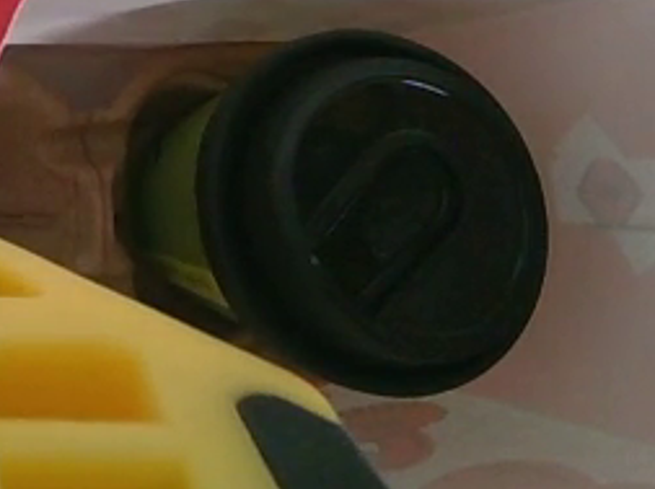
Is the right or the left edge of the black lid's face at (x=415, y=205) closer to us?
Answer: Left.
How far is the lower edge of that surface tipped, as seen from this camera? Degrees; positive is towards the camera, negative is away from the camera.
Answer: -2
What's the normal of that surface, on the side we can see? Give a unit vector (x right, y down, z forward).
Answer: (0.44, 0.07, -0.90)
